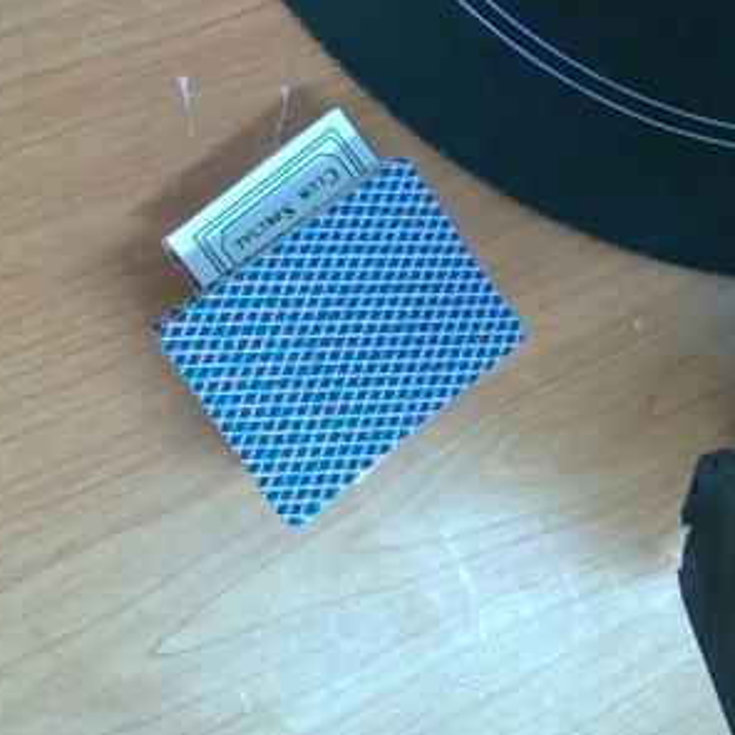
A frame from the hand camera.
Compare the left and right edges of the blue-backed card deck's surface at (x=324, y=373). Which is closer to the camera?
left

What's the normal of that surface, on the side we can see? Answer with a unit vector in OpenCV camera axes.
[0.31, 0.07, -0.95]

